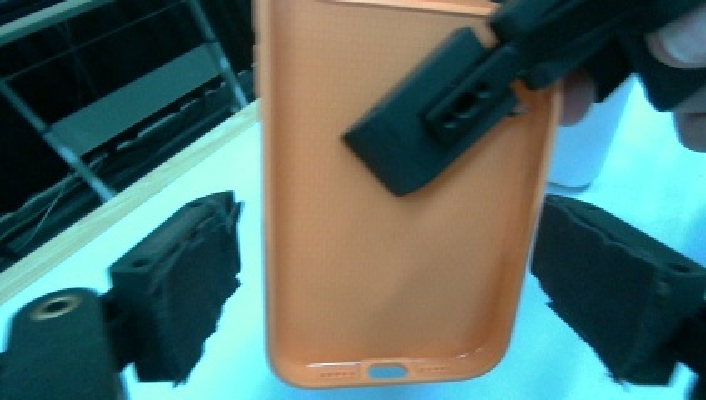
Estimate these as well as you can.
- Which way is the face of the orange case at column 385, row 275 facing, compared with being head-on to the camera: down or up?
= down
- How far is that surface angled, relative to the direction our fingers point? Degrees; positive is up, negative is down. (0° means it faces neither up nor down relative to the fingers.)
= 12
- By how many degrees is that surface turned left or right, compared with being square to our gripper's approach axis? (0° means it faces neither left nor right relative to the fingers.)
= right by 2°
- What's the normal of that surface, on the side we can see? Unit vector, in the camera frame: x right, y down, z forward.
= [0.04, 0.09, -0.99]
